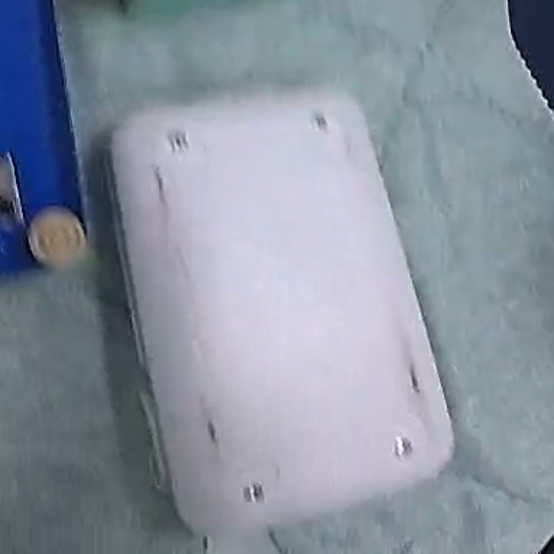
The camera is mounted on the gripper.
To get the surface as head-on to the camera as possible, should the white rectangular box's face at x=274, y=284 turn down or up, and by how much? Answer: turn it 9 deg down
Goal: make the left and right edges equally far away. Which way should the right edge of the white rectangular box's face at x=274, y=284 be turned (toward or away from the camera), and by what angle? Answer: turn it 17 deg toward the camera
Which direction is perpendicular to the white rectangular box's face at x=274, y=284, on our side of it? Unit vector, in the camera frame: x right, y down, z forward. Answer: (0.30, -0.15, -0.94)
